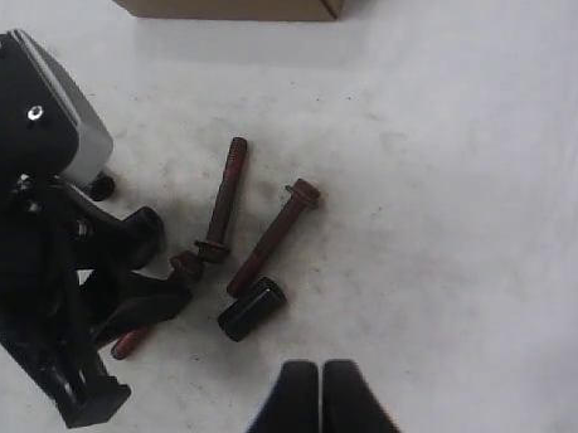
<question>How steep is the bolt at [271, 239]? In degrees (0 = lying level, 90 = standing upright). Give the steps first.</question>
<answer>Ends: upper [311, 184]; lower [231, 295]
Axis, lower to upper (right, down, forward): (0.58, -0.80, -0.13)
Up: (-0.41, -0.25, -0.88)
Result: 4°.</answer>
